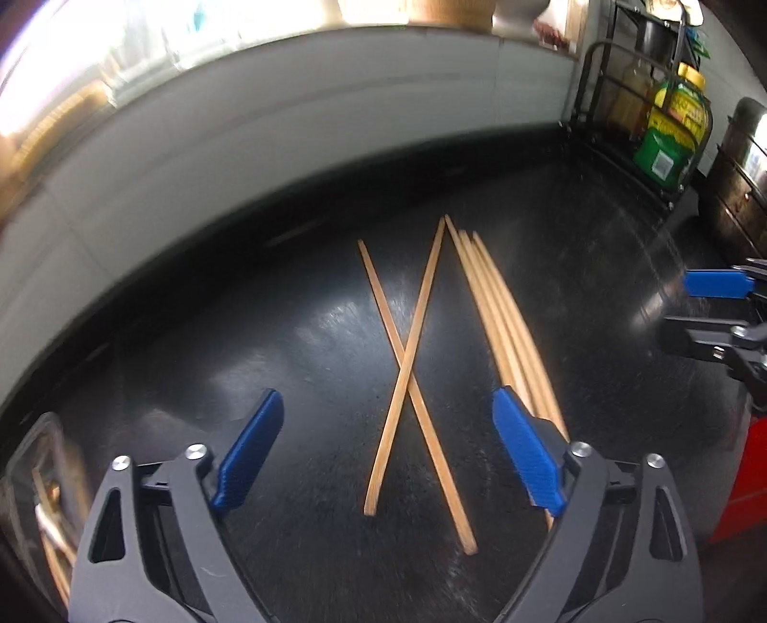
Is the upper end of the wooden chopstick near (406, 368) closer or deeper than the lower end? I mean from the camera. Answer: Deeper
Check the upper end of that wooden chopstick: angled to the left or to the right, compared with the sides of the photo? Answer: Right
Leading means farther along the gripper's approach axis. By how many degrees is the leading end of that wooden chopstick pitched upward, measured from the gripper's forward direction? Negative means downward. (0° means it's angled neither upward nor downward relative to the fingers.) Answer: 42
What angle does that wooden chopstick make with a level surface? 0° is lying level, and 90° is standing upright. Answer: 0°
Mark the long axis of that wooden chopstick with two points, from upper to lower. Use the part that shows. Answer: (441, 218) and (364, 514)
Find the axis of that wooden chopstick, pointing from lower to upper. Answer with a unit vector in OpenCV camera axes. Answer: (0.26, -0.81, 0.52)
